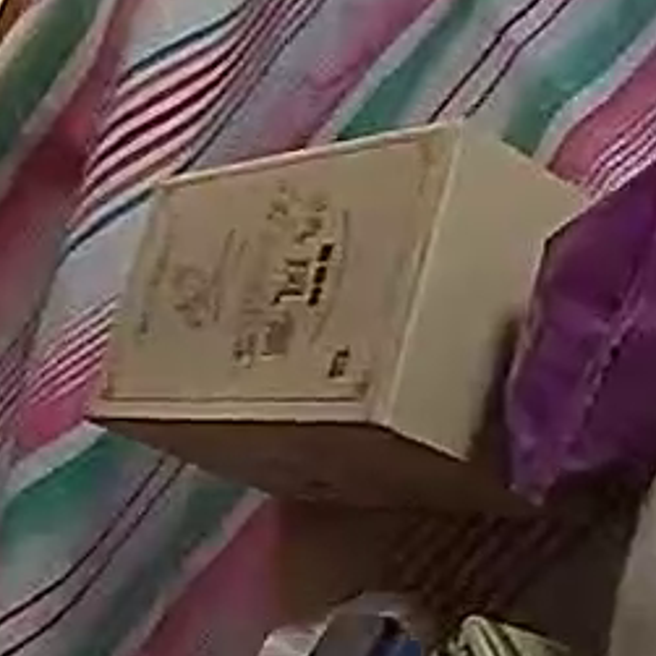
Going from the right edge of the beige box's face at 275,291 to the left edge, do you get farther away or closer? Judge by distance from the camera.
farther away
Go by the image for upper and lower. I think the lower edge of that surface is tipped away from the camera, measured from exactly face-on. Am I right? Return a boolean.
false
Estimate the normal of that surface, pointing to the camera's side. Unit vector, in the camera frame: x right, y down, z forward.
x=-0.77, y=-0.33, z=-0.55
